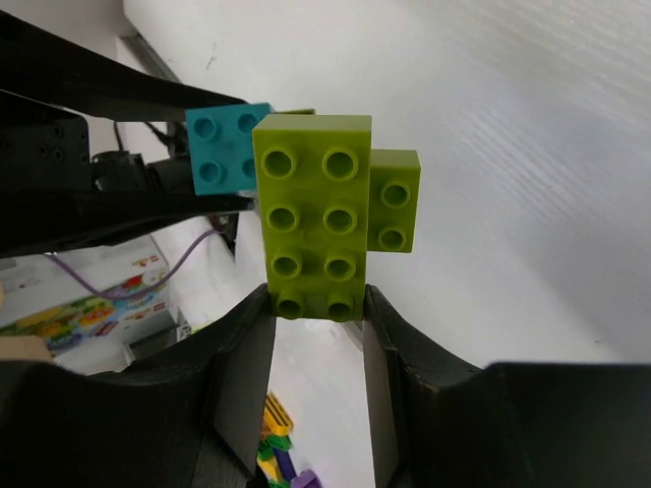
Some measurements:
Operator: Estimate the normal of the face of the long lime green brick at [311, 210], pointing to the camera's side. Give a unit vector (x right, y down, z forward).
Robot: [-0.12, 0.50, -0.86]
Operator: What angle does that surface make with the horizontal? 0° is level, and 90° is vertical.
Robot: 43°
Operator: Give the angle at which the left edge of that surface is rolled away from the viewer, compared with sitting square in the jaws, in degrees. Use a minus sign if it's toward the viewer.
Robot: 5
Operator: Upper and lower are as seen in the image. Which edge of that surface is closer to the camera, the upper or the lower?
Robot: upper
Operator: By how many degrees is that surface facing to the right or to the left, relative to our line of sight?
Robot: left by 9°
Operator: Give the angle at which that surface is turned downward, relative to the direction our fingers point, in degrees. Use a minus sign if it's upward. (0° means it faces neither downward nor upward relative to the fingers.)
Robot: -20
